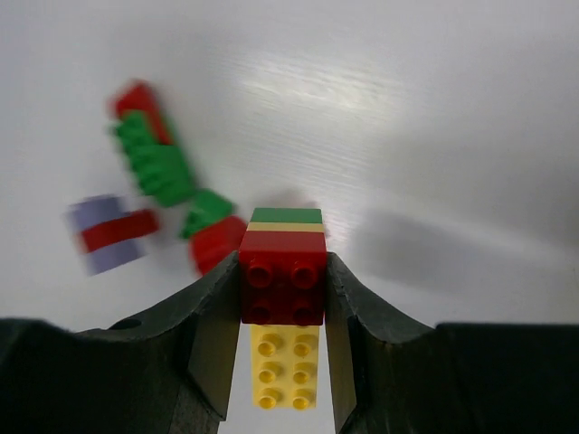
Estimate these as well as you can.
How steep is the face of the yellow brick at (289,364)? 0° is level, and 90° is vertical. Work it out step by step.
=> Normal (right, down, forward): [0.03, 0.33, -0.94]
Up: [-0.38, 0.20, -0.90]
Result: 25 deg
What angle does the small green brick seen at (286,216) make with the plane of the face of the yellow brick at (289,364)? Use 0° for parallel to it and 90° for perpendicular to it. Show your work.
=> Ends: right (321,216); left (251,215)
Axis, left to right (right, down, forward): [1.00, 0.02, -0.02]
Other normal: [0.03, 0.33, -0.94]
Result: 3 deg
